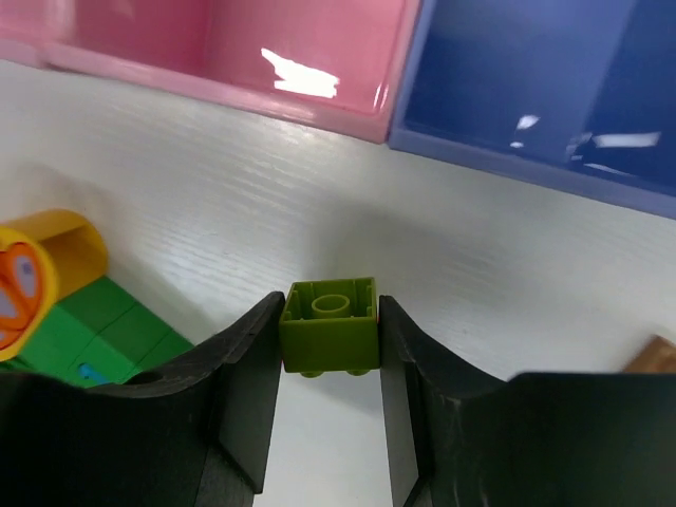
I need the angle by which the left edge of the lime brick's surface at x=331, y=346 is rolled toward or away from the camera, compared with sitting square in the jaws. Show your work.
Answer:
Normal (right, down, forward): x=0.02, y=0.31, z=-0.95
Line between the fingertips: x=1.00, y=0.00, z=-0.03
Result: 3 degrees toward
